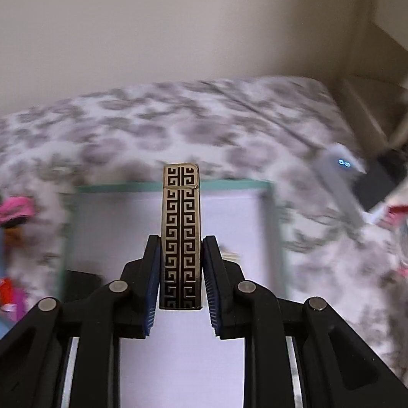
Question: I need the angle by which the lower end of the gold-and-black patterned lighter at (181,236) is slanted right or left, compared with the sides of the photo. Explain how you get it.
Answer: Ends: lower (182,309); upper (180,163)
Result: 0°

